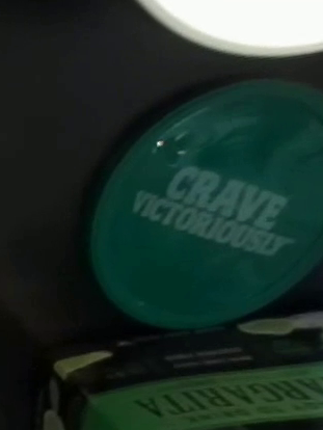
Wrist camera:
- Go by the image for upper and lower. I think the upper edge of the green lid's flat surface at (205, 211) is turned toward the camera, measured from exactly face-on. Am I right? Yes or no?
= Yes
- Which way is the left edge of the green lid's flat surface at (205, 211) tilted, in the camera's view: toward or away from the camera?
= Toward
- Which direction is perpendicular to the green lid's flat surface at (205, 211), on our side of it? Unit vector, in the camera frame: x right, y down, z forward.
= [0.50, 0.30, -0.82]
